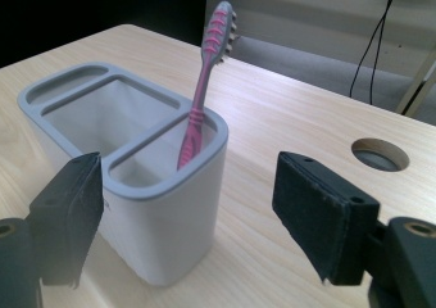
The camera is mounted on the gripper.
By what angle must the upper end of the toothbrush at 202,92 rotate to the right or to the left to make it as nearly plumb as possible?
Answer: Turn it 14 degrees left.
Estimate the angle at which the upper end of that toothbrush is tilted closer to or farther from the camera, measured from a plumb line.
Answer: 23 degrees farther.
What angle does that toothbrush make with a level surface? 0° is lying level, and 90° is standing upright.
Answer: 63 degrees.
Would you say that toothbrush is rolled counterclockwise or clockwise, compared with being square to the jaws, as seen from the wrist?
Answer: CW.
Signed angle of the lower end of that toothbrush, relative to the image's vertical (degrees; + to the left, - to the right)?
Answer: 13
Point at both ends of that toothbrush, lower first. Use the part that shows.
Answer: 184,171 and 224,1
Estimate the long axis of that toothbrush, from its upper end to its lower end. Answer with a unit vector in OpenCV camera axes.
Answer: x=-0.25, y=0.91, z=0.32
